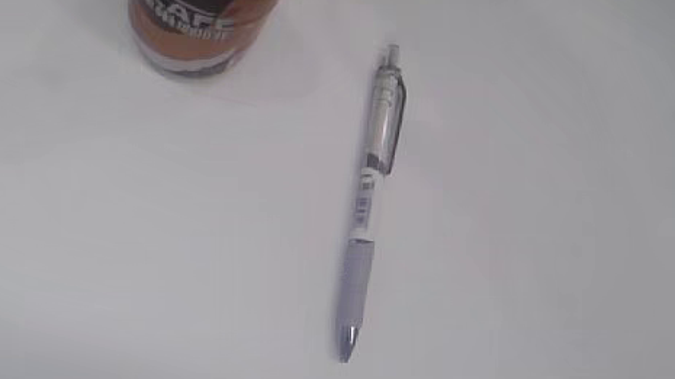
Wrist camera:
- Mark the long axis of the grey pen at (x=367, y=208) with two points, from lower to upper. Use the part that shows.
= (x=339, y=361) and (x=398, y=45)
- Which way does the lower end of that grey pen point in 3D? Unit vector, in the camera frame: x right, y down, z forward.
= (-0.17, 0.94, -0.28)
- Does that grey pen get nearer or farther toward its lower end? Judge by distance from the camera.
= Nearer.
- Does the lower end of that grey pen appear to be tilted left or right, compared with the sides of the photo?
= Left.
